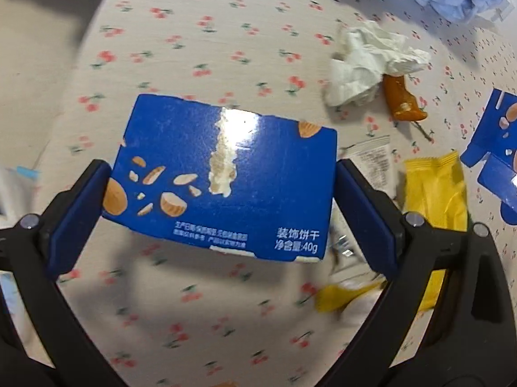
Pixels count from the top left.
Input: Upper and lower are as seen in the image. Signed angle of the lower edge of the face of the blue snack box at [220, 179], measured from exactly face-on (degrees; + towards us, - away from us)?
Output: 11
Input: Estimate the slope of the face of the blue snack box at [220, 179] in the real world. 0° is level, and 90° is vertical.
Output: 8 degrees
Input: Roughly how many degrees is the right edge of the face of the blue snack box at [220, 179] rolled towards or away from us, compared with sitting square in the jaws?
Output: 0 degrees
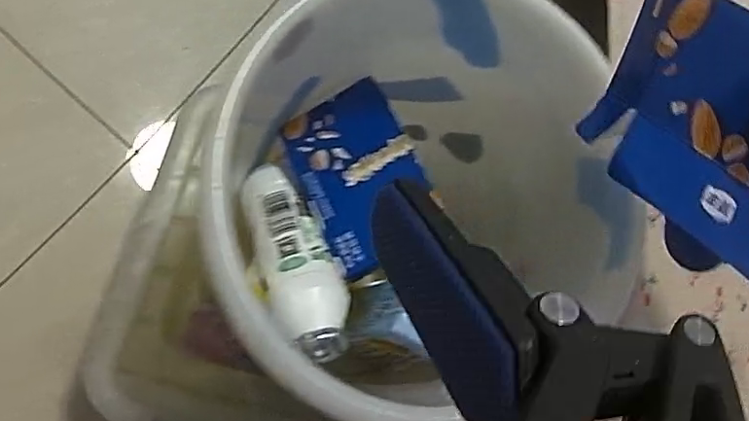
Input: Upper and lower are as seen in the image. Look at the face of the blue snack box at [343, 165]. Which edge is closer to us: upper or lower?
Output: Lower
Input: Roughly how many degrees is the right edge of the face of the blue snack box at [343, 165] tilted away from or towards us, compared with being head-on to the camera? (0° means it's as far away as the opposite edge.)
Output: 0 degrees
